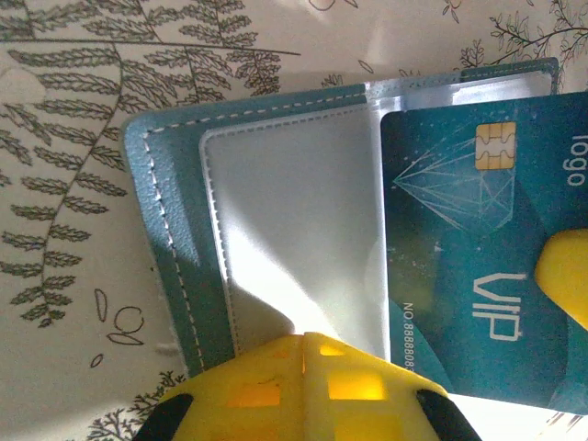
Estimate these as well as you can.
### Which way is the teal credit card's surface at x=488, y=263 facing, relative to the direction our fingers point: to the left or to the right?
Left

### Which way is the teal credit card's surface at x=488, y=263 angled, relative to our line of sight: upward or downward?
Down

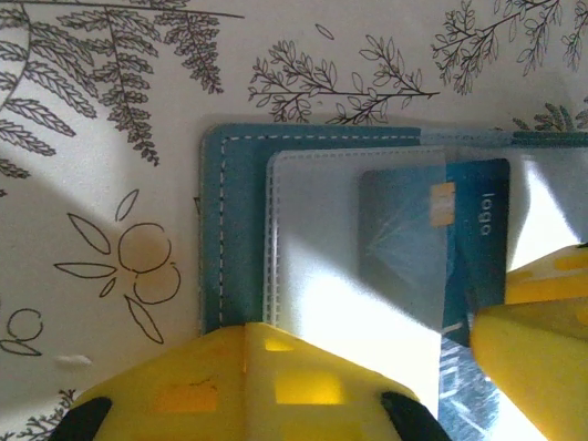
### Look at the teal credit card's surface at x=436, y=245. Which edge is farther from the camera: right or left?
Right

